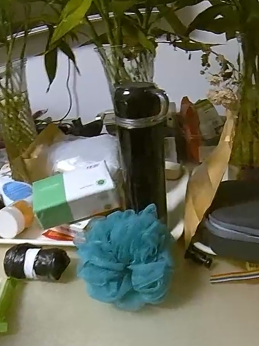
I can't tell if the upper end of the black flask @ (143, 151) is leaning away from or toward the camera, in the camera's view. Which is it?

Toward

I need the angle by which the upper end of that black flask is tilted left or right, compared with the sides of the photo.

1 degree left

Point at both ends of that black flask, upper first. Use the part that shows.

(141, 82) and (143, 222)

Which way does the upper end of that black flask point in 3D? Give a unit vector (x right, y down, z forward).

(-0.03, -0.89, -0.46)

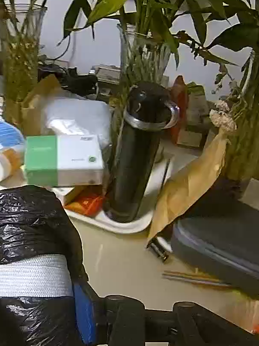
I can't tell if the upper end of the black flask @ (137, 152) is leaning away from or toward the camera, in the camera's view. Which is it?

Toward

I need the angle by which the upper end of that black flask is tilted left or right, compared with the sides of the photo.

17 degrees right

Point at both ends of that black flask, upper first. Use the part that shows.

(156, 83) and (114, 220)

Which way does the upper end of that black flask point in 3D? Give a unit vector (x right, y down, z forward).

(0.25, -0.76, -0.60)

